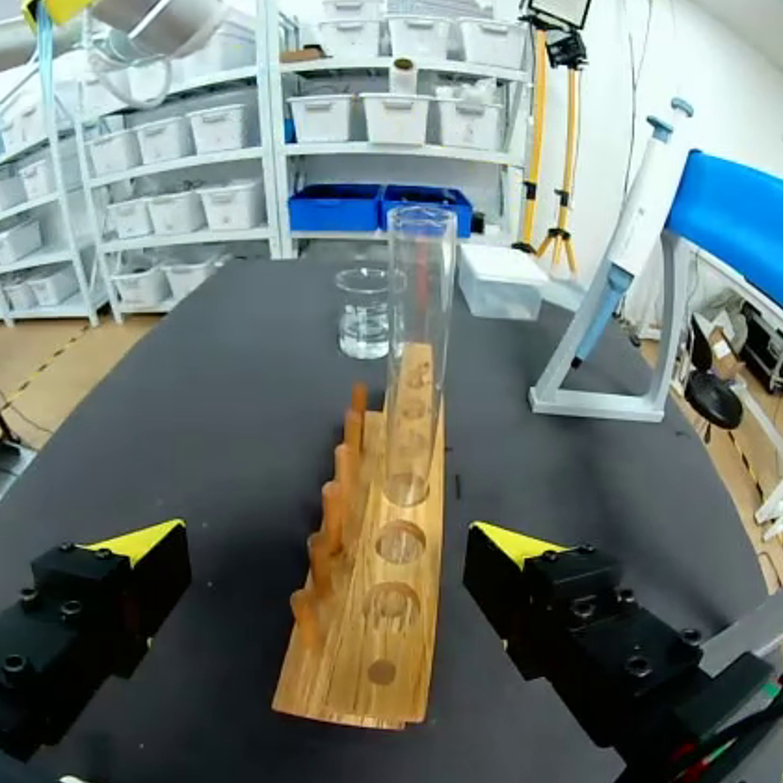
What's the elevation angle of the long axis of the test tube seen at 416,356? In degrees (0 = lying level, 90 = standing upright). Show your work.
Ends: lower 403,505; upper 421,206
Axis, upper to lower (right, down, forward): (-0.03, 0.82, 0.57)
Up: (0.05, -0.80, -0.60)
Result: 88 degrees
